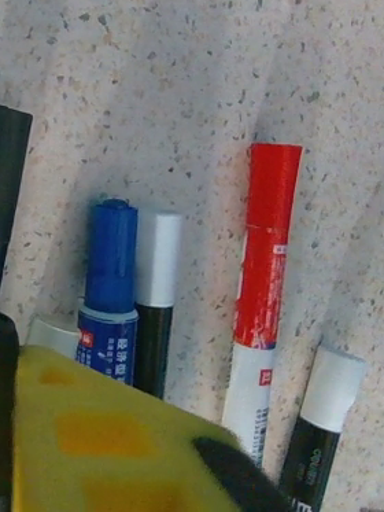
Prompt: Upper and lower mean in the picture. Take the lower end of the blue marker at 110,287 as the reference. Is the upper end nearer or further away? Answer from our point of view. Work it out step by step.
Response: Ends: upper 115,200; lower 103,380
Axis, lower to upper (right, down, forward): (0.08, -0.99, -0.11)
Result: nearer

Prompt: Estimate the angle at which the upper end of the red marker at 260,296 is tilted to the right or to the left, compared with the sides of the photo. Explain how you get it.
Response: Ends: upper 276,144; lower 242,459
Result: right by 6 degrees

